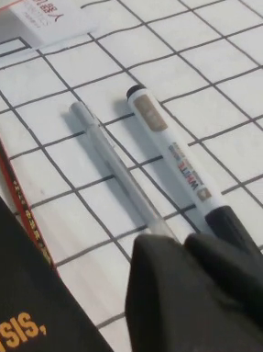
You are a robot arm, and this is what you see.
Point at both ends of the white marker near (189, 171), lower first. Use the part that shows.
(251, 262) and (131, 87)
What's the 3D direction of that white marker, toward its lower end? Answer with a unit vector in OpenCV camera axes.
x=0.43, y=0.76, z=-0.49
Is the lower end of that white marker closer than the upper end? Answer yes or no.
Yes
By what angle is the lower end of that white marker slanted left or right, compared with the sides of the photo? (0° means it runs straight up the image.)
34° right
